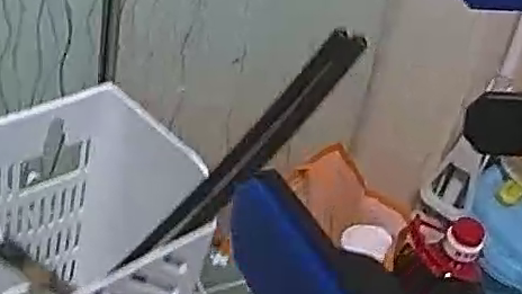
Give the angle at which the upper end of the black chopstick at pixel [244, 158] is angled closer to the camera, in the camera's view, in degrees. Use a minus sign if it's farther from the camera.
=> 17
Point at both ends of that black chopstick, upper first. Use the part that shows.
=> [358, 32] and [120, 274]
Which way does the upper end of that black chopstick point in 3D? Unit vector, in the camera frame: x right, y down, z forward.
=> (0.69, -0.68, -0.25)
